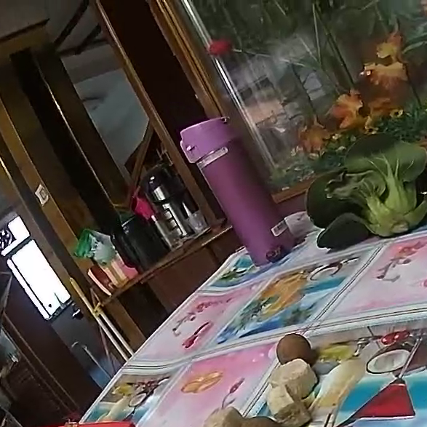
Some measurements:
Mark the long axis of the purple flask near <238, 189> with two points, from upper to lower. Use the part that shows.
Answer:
<198, 120> and <280, 259>
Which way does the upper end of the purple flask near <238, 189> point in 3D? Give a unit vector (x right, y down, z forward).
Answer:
(-0.54, -0.84, -0.05)
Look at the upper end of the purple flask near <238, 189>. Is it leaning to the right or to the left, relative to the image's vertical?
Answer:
Left
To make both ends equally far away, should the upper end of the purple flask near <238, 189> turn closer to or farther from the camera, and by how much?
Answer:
Turn it farther from the camera by 2 degrees
